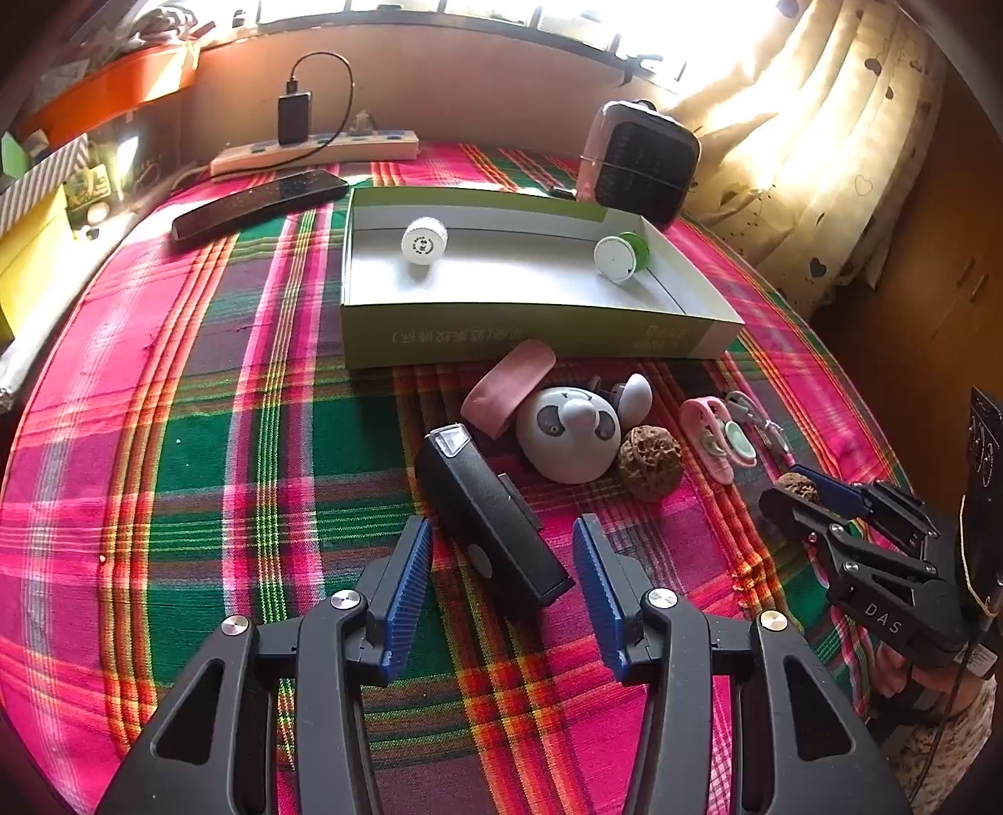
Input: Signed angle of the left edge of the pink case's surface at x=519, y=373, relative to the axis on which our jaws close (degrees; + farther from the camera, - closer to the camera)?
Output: -12
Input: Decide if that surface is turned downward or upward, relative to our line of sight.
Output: up
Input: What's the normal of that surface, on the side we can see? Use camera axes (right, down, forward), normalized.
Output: [0.22, -0.54, -0.81]
